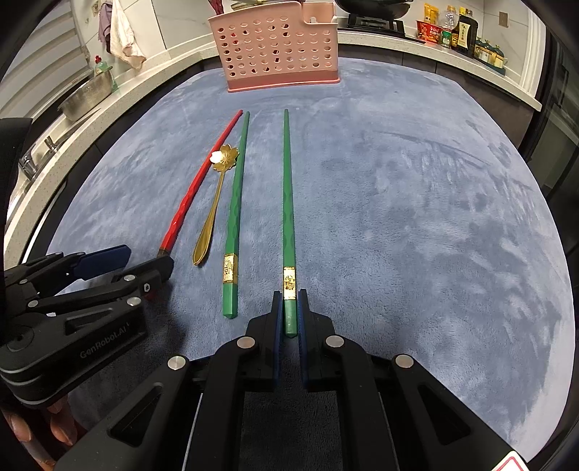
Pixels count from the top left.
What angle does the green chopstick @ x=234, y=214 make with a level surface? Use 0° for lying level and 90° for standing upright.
1 deg.
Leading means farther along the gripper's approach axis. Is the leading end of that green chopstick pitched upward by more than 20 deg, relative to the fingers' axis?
Yes.
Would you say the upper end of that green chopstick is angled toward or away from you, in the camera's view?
Away.
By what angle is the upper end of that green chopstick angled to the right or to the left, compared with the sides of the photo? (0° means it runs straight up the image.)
5 deg right.
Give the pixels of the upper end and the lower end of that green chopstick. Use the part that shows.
x=248, y=112 and x=229, y=318
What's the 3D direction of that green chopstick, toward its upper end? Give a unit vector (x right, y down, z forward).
(-0.08, -0.83, 0.56)
